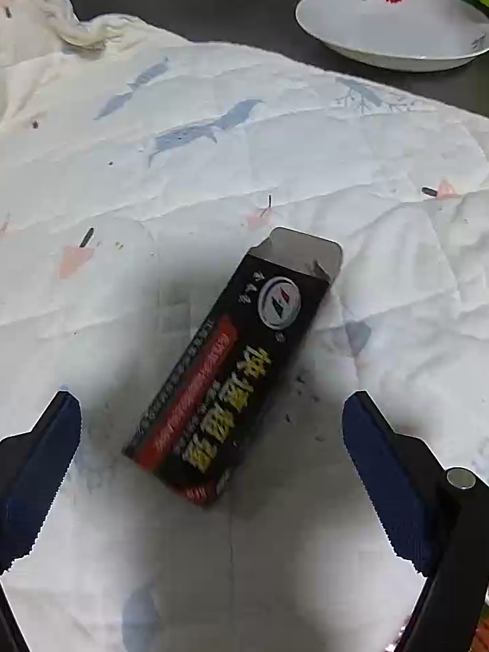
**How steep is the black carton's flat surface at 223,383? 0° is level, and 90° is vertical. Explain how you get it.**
Normal (right, down, forward): (-0.21, -0.38, -0.90)
Up: (-0.19, -0.39, -0.90)
Result: 2°.

